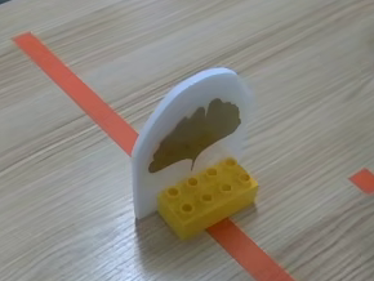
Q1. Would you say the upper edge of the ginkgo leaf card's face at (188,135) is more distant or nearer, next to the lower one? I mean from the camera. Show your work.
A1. Normal (right, down, forward): (0.55, 0.55, -0.63)
Result: nearer

